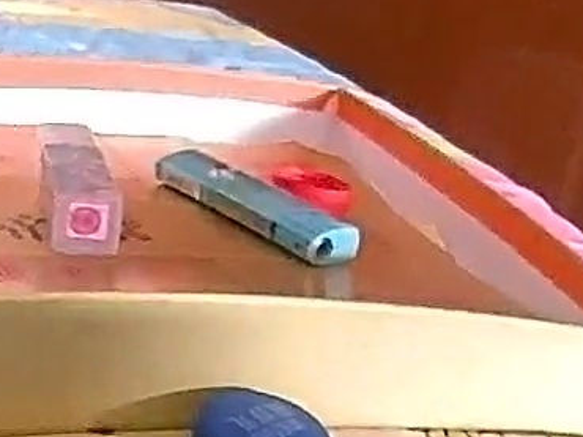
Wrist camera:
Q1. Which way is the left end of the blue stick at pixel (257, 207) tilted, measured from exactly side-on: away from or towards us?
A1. Away

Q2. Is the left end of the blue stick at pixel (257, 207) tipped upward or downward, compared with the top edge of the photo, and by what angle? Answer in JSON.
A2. {"direction": "up", "degrees": 27}

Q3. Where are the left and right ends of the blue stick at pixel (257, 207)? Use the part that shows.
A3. (158, 158) and (354, 260)

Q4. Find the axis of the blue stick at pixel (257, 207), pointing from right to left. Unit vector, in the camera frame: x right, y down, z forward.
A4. x=-0.70, y=-0.37, z=0.61

